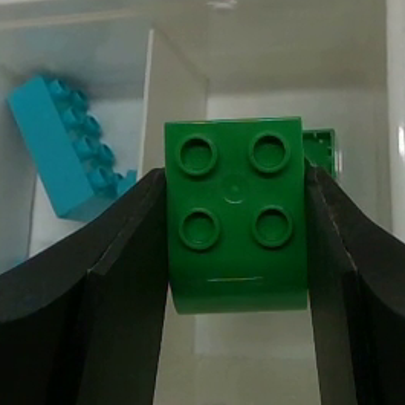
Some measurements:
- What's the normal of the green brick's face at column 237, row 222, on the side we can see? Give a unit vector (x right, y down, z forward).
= x=-0.10, y=-0.04, z=-0.99
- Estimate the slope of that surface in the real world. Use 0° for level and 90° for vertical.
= 15°
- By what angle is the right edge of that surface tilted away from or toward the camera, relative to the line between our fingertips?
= 0°
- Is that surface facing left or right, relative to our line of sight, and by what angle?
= left by 2°
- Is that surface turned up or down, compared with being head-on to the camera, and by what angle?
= 0°
